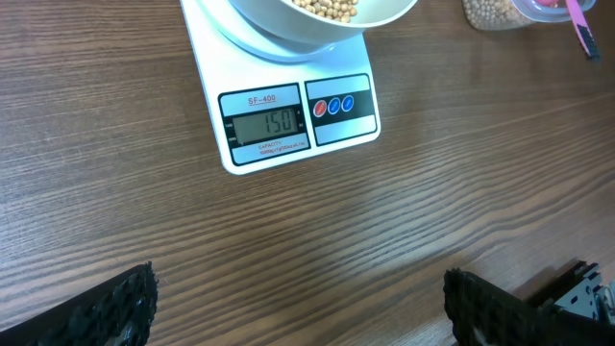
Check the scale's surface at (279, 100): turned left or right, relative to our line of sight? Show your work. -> Normal (right, down, forward): x=0.44, y=0.03, z=-0.90
Result: Right
